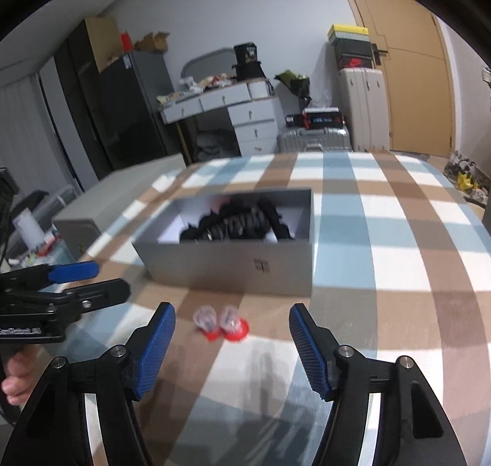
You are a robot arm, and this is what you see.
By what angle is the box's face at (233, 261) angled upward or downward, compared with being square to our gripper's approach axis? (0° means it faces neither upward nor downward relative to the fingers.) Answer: down by 27°
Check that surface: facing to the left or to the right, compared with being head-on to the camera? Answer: left
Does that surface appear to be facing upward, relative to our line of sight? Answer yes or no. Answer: no
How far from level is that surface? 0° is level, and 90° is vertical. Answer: 89°
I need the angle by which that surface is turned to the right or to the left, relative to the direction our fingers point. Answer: left by 20°
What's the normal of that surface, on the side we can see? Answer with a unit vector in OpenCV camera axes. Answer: [-0.26, 0.59, -0.77]
